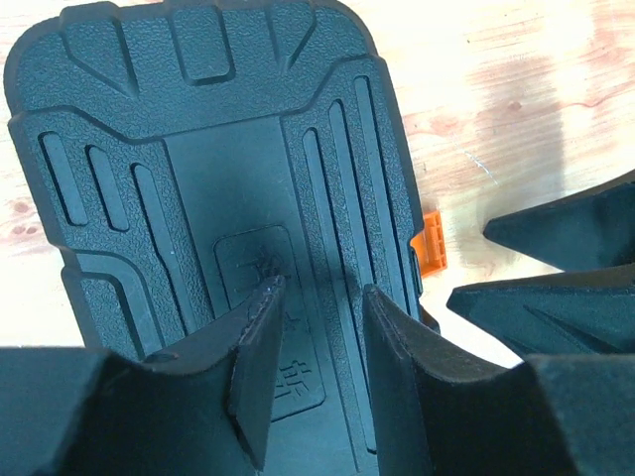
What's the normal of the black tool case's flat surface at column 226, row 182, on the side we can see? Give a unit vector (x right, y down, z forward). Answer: [0.23, 0.14, -0.96]
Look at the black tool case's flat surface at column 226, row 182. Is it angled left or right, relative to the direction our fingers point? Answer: right
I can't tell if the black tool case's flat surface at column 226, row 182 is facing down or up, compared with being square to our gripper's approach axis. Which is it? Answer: up
